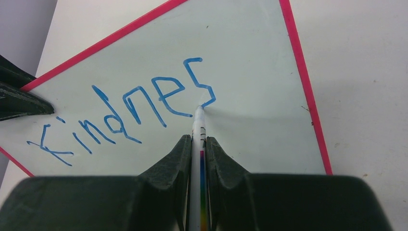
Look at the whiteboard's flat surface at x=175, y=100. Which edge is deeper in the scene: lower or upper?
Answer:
Lower
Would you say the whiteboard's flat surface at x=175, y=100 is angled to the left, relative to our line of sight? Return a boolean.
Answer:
True
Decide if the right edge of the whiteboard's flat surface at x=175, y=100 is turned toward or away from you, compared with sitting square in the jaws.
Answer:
Toward
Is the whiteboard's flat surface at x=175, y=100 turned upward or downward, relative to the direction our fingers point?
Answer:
Up
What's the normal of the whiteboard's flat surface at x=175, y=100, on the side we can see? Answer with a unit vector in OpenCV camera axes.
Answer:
x=-0.14, y=0.50, z=-0.85
